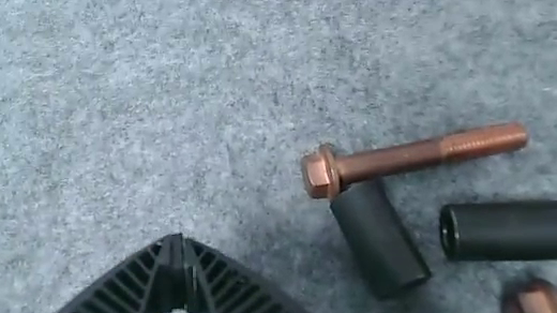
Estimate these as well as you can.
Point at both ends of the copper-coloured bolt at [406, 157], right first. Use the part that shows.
[527, 132] and [303, 179]

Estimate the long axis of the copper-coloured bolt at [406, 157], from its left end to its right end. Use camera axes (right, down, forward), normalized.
(0.97, -0.20, 0.14)

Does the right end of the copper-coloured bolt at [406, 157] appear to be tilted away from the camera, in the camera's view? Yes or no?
yes

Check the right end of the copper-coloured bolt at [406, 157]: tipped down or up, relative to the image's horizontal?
up

